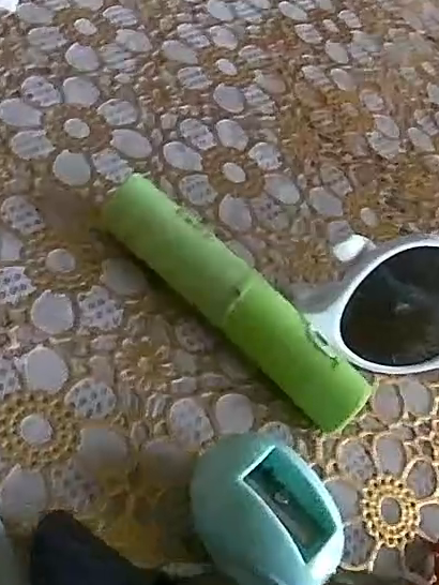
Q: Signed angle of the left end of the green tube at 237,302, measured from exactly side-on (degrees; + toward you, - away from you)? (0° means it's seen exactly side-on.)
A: 0
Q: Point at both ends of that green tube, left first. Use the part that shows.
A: 113,192 and 354,418
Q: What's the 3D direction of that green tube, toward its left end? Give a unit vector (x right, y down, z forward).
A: (-0.75, -0.66, 0.03)
